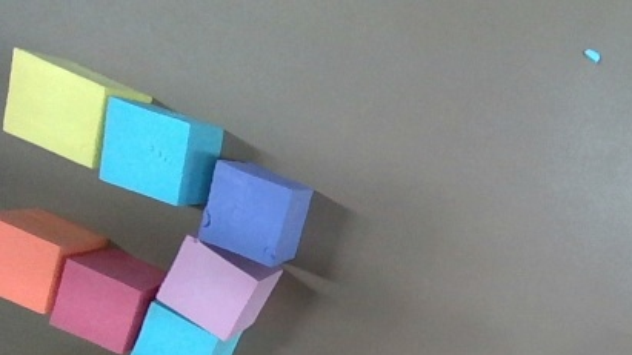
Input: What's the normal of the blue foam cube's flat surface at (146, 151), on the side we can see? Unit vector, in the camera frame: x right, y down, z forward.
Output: [-0.28, 0.03, -0.96]
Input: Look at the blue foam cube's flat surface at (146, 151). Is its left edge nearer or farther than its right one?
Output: farther
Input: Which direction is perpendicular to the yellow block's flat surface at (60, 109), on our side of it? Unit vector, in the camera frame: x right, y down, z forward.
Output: [-0.28, 0.02, -0.96]
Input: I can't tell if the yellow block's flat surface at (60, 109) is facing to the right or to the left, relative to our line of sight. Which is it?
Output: left
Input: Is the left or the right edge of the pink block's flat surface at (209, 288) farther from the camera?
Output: left
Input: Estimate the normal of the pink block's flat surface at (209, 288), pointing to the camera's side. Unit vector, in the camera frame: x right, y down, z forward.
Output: [-0.27, 0.02, -0.96]
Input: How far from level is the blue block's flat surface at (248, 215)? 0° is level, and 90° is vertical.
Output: 1 degree
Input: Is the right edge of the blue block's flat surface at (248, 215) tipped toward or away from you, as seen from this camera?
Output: toward
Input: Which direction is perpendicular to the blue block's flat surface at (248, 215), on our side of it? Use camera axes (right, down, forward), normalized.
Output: [-0.26, 0.03, -0.96]
